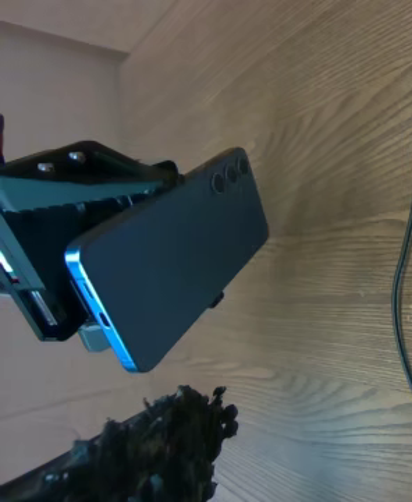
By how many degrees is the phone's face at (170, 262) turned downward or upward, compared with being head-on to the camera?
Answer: 3° up
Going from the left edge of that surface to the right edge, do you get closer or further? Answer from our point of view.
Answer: further
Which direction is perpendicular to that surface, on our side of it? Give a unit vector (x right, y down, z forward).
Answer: (0.82, -0.05, -0.57)
